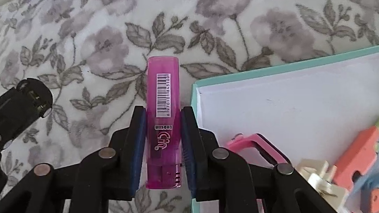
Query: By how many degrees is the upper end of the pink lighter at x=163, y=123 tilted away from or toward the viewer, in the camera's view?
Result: away by 8°
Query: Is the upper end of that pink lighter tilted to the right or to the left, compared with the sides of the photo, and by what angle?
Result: 0°
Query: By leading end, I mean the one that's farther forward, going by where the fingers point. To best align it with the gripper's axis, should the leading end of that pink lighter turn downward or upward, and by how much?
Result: turn it down by 50°
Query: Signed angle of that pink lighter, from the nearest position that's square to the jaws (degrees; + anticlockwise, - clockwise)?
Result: 0
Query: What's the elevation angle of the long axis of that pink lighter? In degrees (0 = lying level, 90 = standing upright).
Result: 2°
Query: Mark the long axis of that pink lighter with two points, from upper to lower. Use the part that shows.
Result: x=163, y=56 and x=163, y=189
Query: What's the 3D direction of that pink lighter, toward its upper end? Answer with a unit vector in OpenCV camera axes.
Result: [-0.04, -0.98, 0.20]
